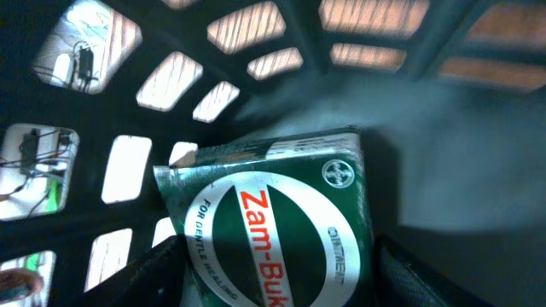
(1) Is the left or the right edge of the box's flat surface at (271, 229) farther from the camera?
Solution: The left edge
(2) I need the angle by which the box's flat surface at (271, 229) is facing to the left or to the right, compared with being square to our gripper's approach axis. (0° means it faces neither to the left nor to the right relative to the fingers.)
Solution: To the left by 12°
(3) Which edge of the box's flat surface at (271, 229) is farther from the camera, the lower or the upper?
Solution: The lower edge
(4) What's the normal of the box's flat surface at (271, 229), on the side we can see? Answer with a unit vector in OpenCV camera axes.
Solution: x=-0.21, y=0.25, z=-0.95
